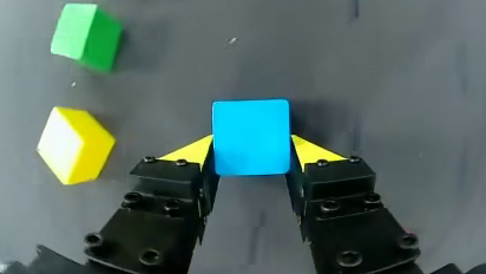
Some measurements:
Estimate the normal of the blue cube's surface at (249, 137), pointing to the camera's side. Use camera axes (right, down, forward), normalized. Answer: [-0.05, 0.10, -0.99]
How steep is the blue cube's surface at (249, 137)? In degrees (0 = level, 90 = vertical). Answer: 4 degrees
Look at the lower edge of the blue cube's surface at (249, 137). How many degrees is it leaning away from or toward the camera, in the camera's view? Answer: away by 6 degrees
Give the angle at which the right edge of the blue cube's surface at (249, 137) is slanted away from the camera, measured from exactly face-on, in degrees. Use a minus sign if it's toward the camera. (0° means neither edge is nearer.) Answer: -2
